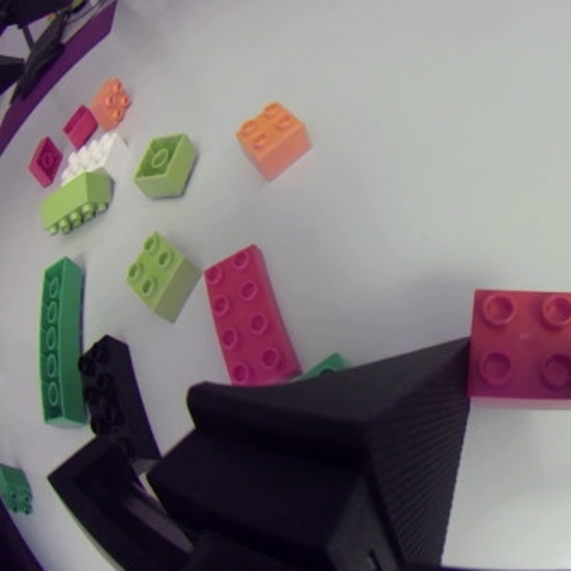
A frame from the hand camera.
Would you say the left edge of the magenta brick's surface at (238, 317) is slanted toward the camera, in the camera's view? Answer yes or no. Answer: no
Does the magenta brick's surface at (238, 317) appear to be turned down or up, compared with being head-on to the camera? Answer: up
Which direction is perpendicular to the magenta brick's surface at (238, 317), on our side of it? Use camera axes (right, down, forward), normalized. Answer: x=-0.34, y=-0.41, z=-0.85
